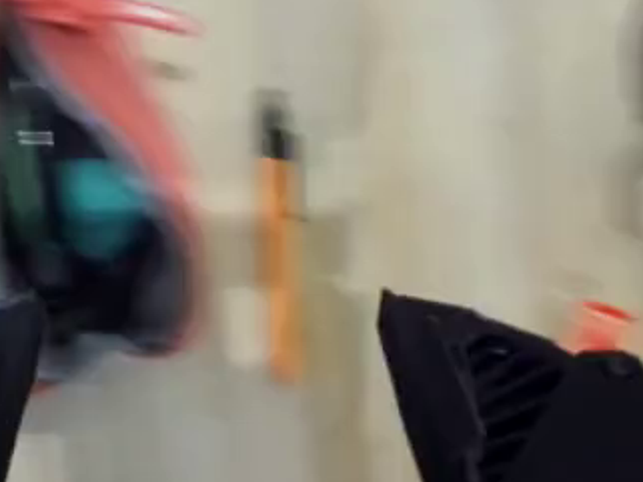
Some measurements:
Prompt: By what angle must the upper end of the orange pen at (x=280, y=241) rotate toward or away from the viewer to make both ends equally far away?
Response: Turn it away from the viewer by 6 degrees.

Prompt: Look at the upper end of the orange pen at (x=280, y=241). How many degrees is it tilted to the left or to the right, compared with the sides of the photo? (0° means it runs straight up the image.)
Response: Left by 2 degrees.

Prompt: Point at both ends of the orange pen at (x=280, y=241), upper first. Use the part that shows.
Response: (x=274, y=98) and (x=286, y=383)

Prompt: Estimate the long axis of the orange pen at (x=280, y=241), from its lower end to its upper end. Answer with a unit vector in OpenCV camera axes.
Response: x=-0.04, y=-0.99, z=-0.11

